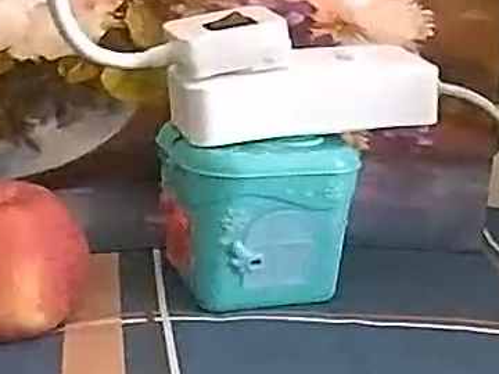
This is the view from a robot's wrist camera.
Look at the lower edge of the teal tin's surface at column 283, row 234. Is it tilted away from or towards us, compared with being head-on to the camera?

Away.

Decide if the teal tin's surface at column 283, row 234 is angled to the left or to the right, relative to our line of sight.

Right.

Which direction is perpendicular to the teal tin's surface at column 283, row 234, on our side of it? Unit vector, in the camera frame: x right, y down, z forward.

x=0.33, y=0.39, z=-0.86

